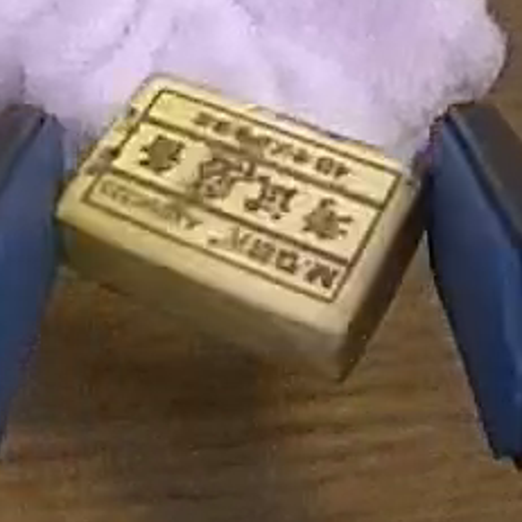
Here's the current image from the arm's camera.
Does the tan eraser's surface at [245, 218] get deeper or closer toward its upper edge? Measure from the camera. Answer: deeper
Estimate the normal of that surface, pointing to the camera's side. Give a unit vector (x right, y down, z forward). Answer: (-0.01, -0.60, -0.80)
